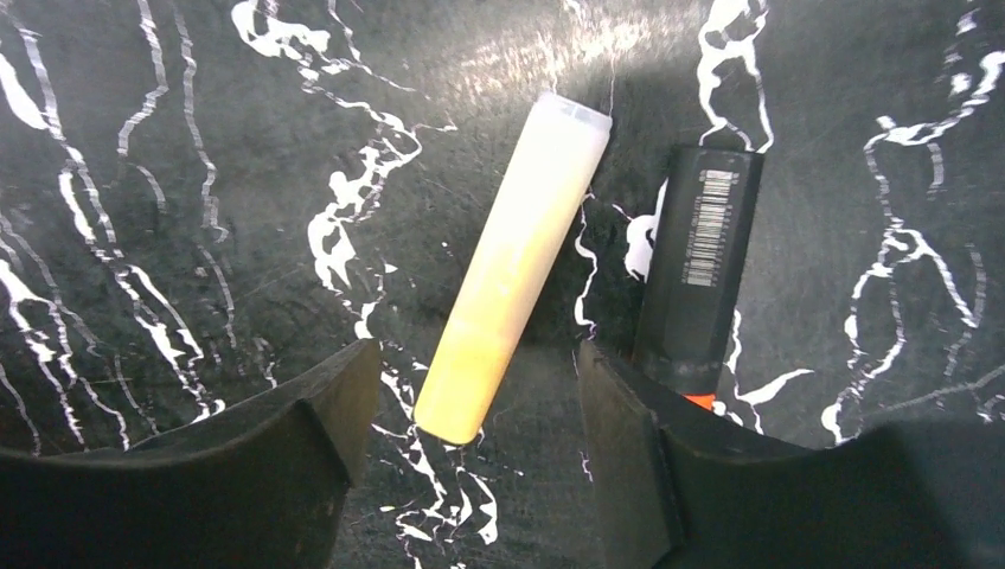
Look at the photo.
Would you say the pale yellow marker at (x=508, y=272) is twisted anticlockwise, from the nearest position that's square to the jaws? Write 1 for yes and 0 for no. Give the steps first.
Ends: upper (x=579, y=104); lower (x=438, y=437)
Axis, lower to upper (right, down, forward): [0.37, -0.87, -0.33]
Fingers: [-0.01, -0.76, 0.65]
Result: 0
